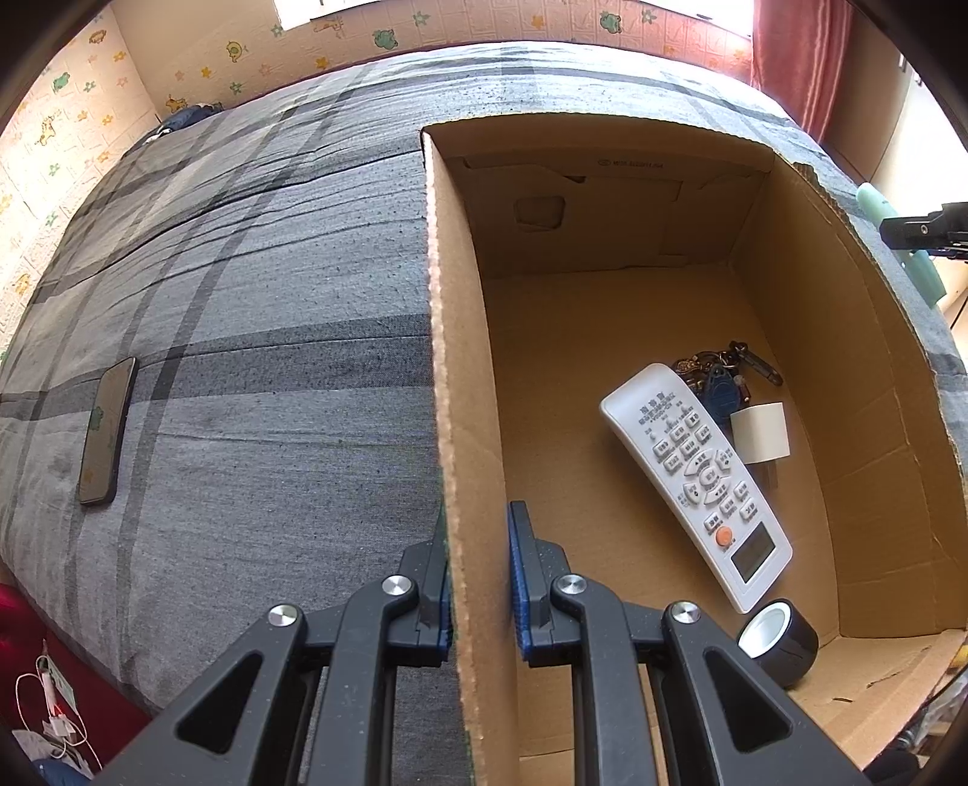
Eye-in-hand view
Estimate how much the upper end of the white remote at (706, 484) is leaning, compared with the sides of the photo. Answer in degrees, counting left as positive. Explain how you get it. Ends: upper (628, 378); lower (771, 595)
Result: 34
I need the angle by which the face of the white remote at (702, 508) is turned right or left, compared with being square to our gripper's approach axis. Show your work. Normal (right, down, forward): (-0.02, -0.37, -0.93)
Fingers: (-0.03, -0.20, 0.98)
Result: Left by 4°
